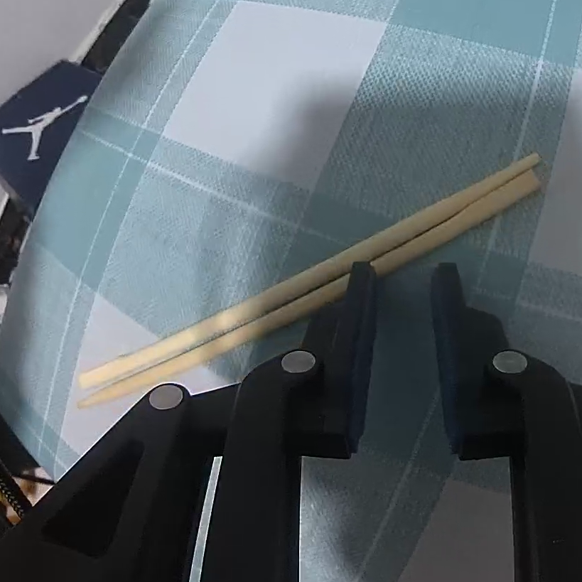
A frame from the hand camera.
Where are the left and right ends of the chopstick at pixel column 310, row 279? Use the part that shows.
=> column 79, row 387 and column 539, row 156
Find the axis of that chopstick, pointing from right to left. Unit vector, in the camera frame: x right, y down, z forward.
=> (-0.85, 0.43, 0.31)
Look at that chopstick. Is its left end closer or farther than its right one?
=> Farther
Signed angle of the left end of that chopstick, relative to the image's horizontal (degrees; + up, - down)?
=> -27
